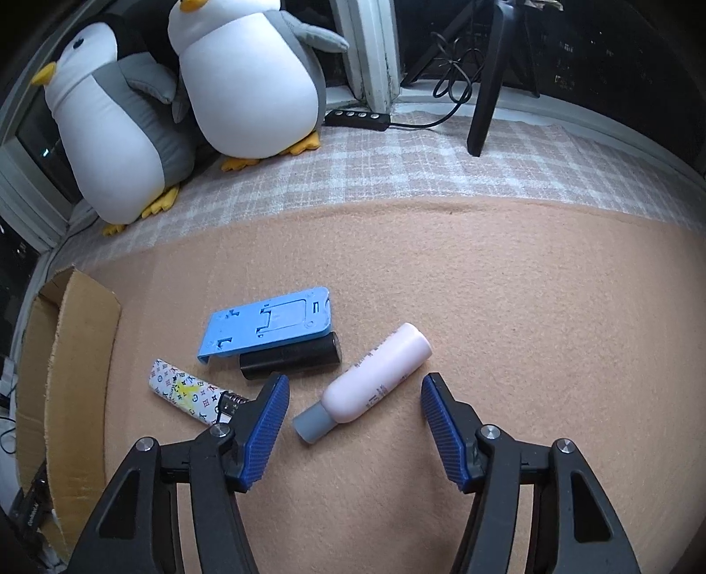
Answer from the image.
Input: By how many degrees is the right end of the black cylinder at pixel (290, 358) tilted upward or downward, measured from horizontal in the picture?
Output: 12 degrees upward
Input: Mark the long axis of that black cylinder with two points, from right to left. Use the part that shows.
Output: (339, 347) and (240, 368)
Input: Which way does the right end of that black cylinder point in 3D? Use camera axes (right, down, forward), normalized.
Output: [0.97, -0.24, -0.04]
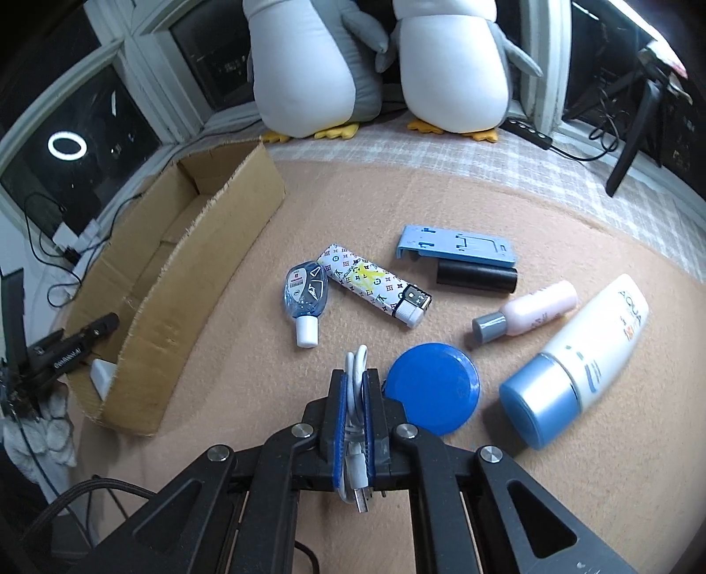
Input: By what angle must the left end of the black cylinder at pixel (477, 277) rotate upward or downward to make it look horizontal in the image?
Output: turn it 9 degrees downward
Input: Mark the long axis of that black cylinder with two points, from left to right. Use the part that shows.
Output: (437, 271) and (517, 284)
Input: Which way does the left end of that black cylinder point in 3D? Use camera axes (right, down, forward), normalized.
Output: [-0.94, -0.13, 0.31]
